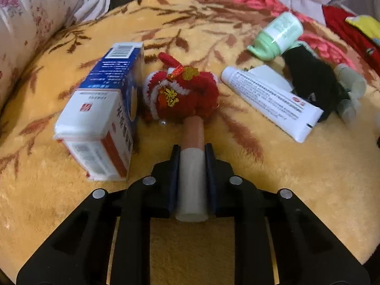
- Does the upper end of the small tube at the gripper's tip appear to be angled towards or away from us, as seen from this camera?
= away
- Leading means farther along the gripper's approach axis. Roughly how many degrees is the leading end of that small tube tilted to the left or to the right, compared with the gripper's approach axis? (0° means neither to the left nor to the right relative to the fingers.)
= 1 degree right
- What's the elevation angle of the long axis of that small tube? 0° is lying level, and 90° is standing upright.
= 10 degrees
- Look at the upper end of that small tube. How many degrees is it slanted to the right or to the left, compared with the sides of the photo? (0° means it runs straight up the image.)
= 0 degrees
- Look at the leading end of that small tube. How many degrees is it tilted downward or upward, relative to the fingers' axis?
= 22 degrees up
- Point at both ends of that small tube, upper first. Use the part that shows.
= (192, 116) and (191, 221)
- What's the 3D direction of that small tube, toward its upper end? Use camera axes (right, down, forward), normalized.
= x=0.02, y=-0.75, z=0.66
